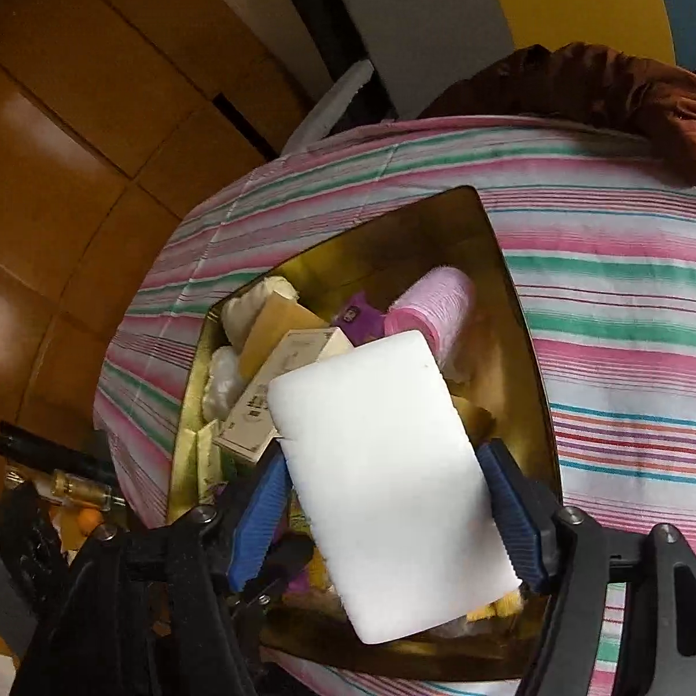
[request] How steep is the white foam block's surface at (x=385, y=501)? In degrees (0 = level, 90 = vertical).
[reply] 31 degrees.
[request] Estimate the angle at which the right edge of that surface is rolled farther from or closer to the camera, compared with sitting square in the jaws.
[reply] Farther from the camera by 2 degrees.
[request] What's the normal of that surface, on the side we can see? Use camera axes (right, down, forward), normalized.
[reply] (-0.06, -0.34, -0.94)
